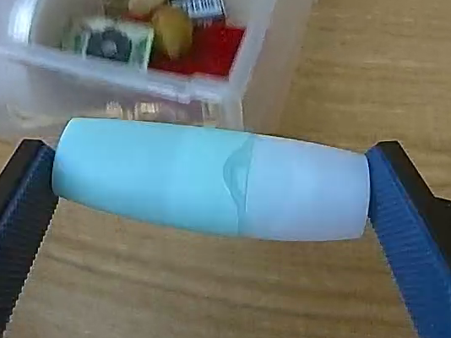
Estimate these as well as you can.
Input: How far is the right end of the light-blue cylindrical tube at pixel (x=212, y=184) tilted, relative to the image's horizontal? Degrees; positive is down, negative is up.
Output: 10
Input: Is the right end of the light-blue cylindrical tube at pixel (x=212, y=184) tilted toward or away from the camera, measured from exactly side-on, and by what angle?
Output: 5° toward the camera.
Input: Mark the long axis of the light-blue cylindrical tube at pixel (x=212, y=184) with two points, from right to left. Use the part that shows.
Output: (x=372, y=206) and (x=54, y=151)
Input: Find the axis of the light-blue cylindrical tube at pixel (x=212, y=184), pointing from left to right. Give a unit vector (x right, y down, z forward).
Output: (0.98, 0.17, -0.07)
